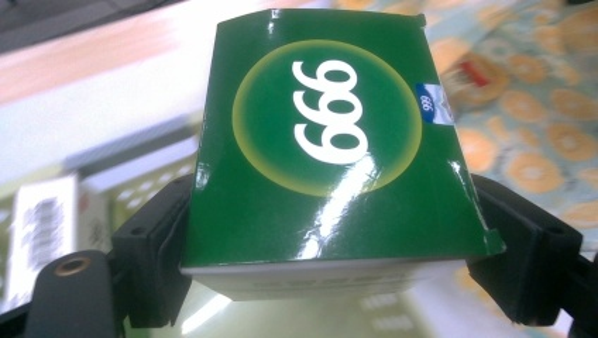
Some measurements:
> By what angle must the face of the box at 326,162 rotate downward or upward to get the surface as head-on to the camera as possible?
Turn it 28° down.
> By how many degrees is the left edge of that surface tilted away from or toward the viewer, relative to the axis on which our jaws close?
1° toward.
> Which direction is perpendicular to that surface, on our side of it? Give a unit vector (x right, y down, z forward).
[0.01, -0.44, -0.90]
